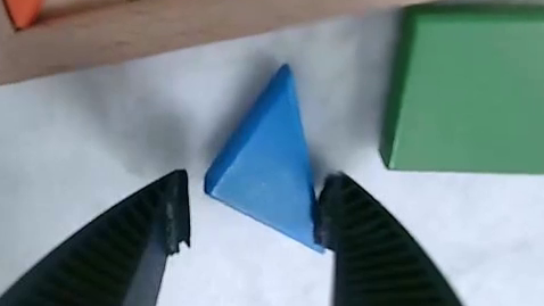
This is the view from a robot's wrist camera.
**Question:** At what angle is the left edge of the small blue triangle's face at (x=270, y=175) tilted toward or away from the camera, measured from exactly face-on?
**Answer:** 11 degrees toward

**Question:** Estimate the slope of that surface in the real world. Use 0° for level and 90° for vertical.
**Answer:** 6 degrees

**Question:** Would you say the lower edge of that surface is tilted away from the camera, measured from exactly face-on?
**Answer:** Yes

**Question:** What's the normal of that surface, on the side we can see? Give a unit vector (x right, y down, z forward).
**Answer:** [0.18, 0.39, -0.90]

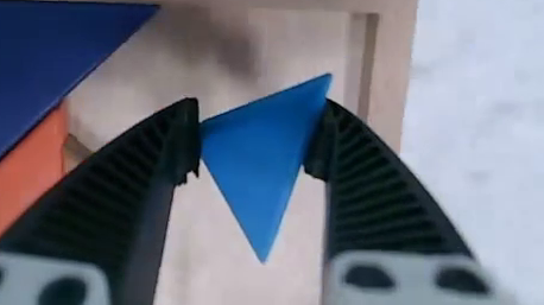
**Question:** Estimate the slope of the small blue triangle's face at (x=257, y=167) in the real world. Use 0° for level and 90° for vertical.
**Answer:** 24 degrees

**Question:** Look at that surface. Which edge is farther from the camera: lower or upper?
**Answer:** Lower

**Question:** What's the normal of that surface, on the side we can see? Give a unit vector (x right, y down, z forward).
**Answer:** [-0.18, 0.40, -0.90]

